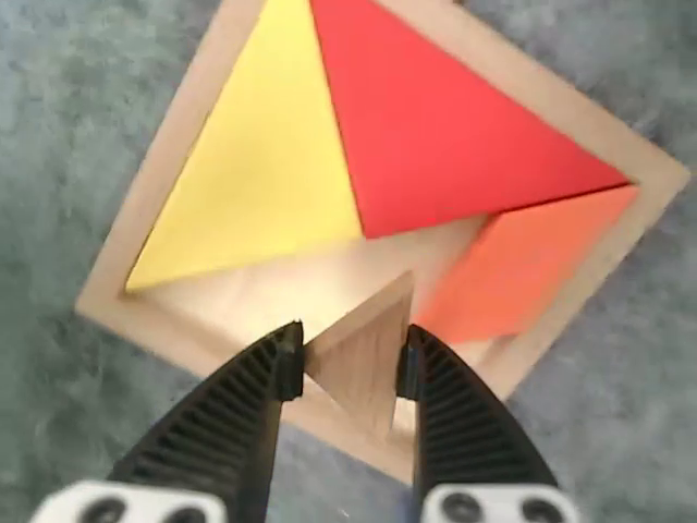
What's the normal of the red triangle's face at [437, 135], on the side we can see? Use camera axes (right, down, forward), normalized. (-0.04, 0.32, -0.94)
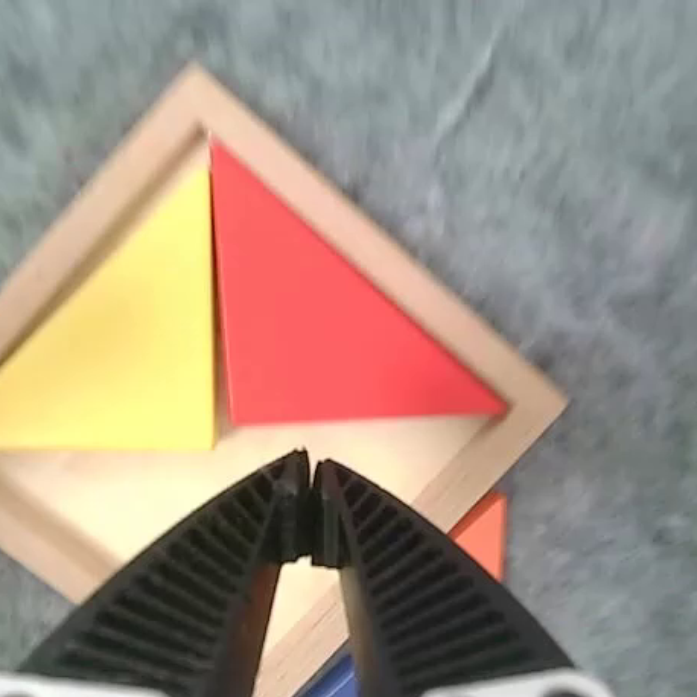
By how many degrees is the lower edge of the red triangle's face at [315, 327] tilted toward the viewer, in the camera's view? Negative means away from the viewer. -7
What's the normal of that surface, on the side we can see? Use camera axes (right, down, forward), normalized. (0.04, 0.15, -0.99)
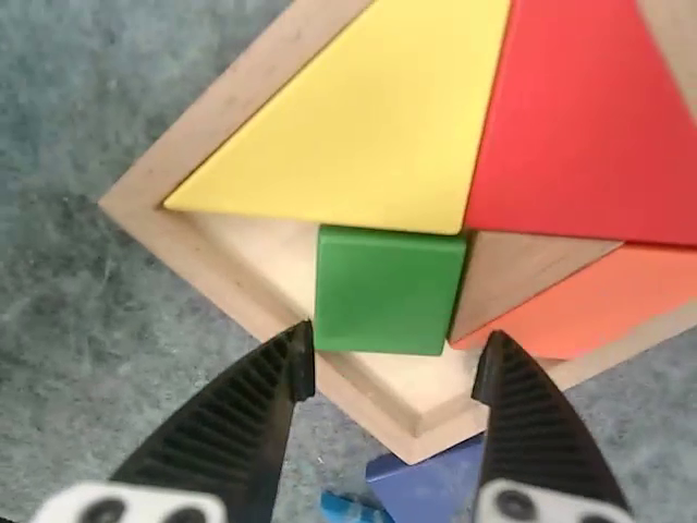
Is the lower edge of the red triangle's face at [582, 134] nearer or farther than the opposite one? Farther.
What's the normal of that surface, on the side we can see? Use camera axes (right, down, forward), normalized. (-0.05, 0.53, -0.85)
